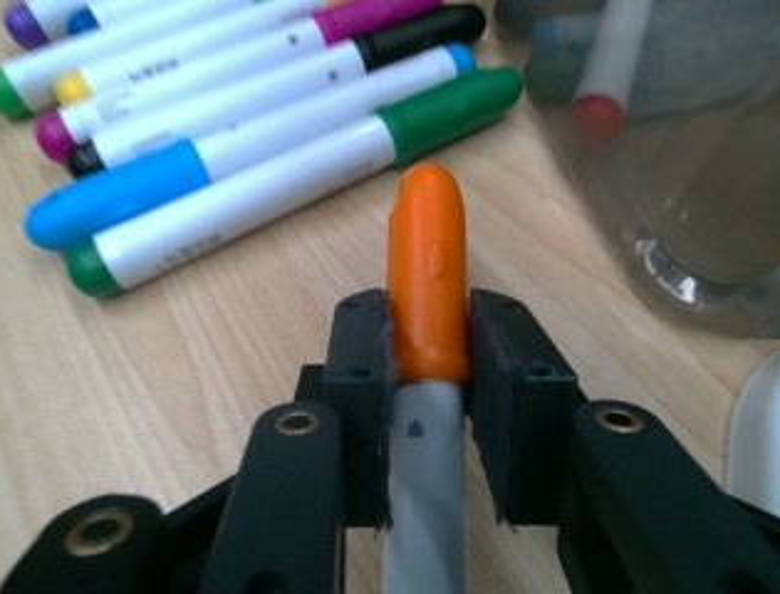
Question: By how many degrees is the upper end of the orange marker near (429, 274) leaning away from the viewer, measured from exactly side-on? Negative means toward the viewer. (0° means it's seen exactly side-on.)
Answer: 29

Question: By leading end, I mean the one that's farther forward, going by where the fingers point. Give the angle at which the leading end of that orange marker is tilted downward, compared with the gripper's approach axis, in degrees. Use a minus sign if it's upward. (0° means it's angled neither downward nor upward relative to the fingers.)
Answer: -47

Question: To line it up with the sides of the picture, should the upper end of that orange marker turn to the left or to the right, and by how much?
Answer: turn it to the right by 1°

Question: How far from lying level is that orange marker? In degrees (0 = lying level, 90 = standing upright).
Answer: 4°

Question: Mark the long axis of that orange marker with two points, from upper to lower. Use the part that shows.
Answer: (427, 161) and (431, 385)

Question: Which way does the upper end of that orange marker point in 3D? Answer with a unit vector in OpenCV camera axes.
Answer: x=0.01, y=-0.90, z=0.43

